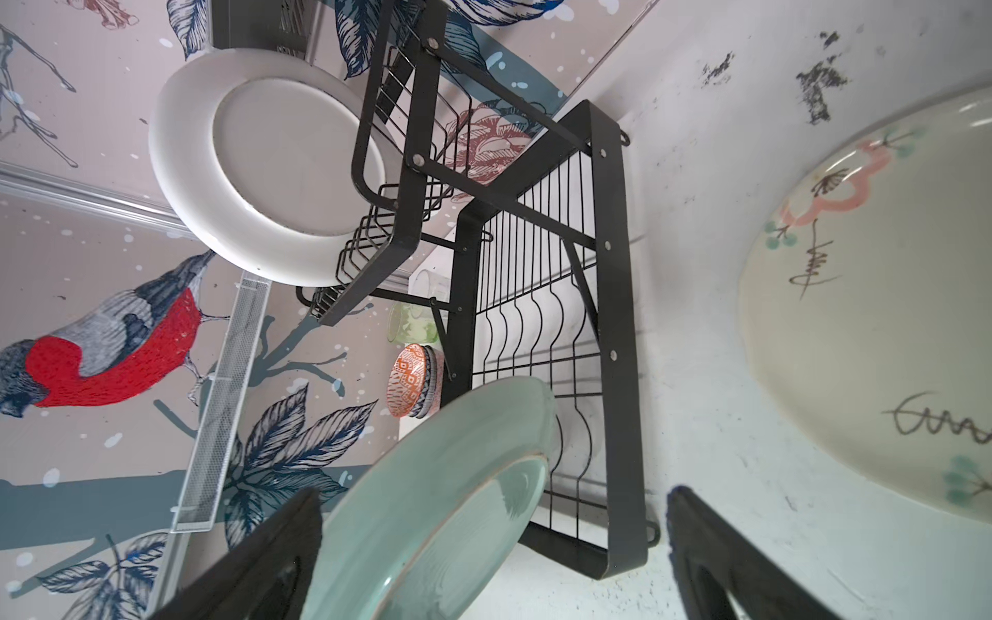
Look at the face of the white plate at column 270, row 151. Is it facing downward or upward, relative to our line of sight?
up
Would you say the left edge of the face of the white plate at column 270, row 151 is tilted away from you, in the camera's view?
no
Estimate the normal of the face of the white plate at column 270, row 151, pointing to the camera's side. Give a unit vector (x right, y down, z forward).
x=0.64, y=-0.19, z=-0.74
